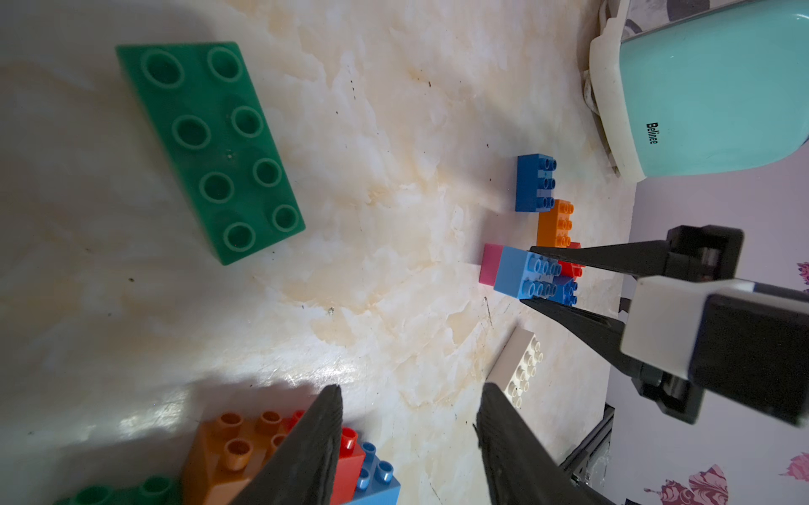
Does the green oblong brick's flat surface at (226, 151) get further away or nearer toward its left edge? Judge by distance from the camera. Nearer.
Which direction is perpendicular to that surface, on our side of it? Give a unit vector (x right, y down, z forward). x=0.65, y=0.13, z=-0.75
